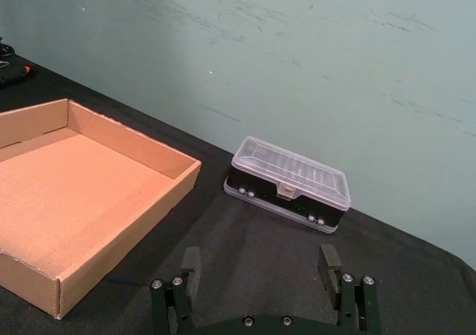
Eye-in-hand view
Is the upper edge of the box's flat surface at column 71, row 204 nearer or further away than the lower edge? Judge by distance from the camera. further away
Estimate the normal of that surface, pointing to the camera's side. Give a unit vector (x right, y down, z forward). x=0.31, y=-0.82, z=-0.48
